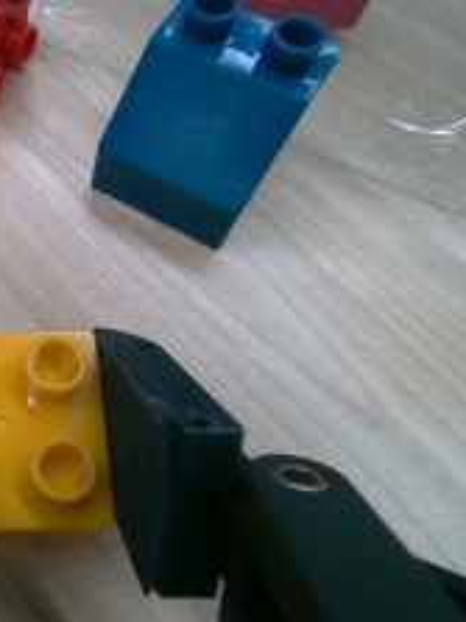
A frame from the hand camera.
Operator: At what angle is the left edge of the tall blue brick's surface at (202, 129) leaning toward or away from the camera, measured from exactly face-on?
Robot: away from the camera by 6°
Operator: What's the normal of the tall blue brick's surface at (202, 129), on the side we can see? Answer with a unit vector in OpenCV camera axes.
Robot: (-0.07, 0.27, -0.96)
